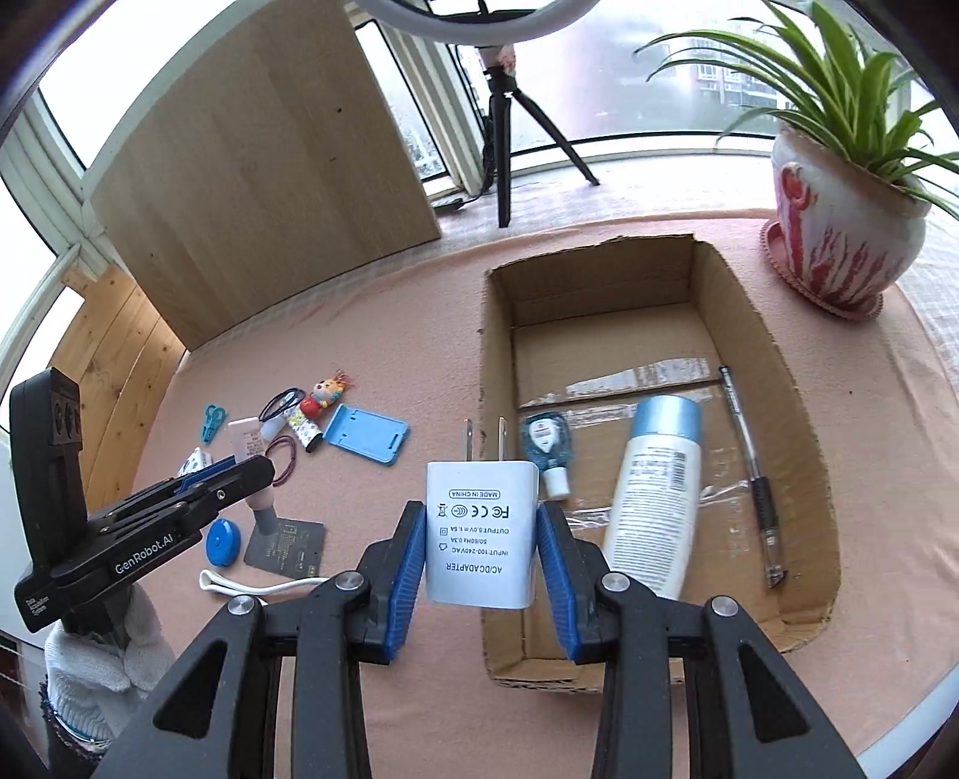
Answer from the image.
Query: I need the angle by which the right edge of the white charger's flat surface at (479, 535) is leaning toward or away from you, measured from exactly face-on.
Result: toward me by 12 degrees
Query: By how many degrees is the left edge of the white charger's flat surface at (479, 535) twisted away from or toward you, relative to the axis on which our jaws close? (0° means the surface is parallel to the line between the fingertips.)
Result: away from me by 12 degrees
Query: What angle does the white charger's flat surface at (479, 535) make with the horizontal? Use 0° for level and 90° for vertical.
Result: 19 degrees
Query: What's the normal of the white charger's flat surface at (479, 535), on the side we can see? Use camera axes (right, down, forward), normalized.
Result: [-0.21, -0.27, -0.94]
